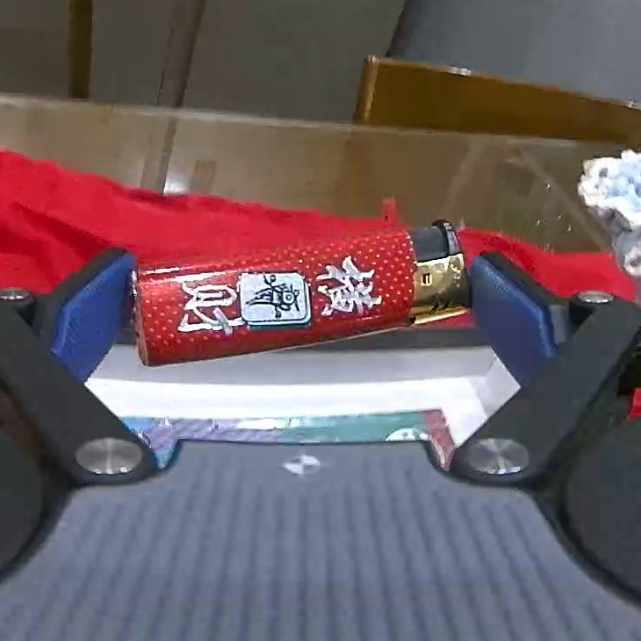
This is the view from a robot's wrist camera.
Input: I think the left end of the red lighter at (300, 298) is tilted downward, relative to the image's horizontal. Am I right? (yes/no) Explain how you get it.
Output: Ends: left (134, 320); right (465, 269)
Result: yes
